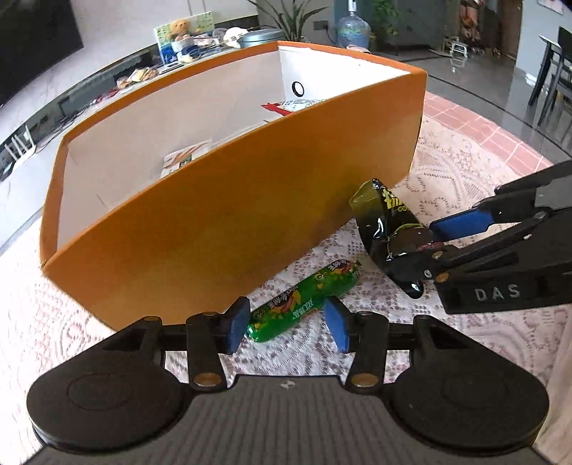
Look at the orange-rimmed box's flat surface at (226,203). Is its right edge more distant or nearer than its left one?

More distant.

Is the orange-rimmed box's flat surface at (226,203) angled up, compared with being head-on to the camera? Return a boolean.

False

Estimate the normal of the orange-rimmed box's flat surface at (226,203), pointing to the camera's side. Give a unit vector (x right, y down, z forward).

(0.61, 0.56, -0.56)

